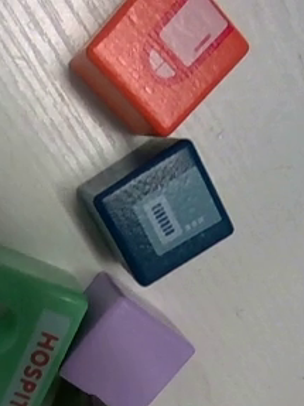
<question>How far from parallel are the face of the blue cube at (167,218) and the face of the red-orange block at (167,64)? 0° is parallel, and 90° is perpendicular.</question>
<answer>1 deg</answer>
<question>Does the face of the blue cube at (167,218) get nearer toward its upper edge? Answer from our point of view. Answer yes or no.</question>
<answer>Yes</answer>
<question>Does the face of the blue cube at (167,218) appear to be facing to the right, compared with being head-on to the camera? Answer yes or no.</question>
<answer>Yes</answer>
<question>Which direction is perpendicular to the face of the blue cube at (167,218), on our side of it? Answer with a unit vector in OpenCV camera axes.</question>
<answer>x=0.25, y=0.13, z=-0.96</answer>
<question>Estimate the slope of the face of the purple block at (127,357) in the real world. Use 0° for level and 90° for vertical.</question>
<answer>2 deg</answer>
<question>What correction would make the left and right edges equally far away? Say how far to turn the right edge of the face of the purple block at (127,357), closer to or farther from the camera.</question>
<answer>Turn it 14 deg closer to the camera</answer>
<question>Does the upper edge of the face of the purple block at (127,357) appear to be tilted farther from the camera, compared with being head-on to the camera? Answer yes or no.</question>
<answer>No</answer>
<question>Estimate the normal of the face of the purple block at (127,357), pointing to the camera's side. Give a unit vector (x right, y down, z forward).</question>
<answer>x=0.26, y=0.10, z=-0.96</answer>
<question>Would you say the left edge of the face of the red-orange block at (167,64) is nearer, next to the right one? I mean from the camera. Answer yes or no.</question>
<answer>Yes</answer>
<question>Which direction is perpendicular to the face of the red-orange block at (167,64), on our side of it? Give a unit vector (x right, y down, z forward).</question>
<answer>x=0.26, y=0.14, z=-0.96</answer>
